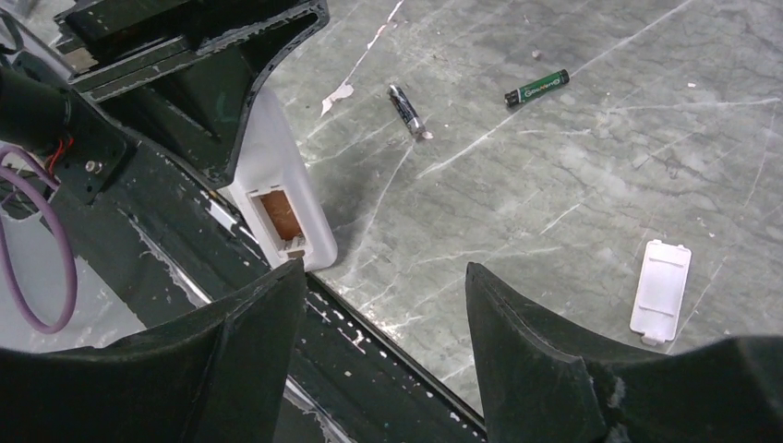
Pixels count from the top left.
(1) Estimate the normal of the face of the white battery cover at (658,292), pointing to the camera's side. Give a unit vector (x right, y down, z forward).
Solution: x=-0.32, y=-0.16, z=-0.93
